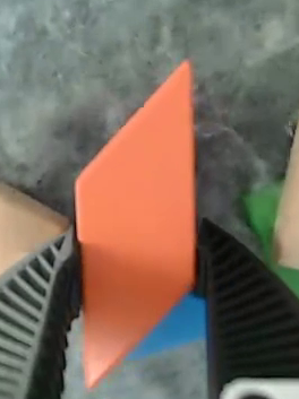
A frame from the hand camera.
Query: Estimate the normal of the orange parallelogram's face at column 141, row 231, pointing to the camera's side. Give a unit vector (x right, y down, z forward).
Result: x=-0.08, y=0.19, z=-0.98
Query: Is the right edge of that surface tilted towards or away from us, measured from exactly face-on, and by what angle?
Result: 5 deg towards
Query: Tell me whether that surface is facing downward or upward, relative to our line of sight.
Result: down
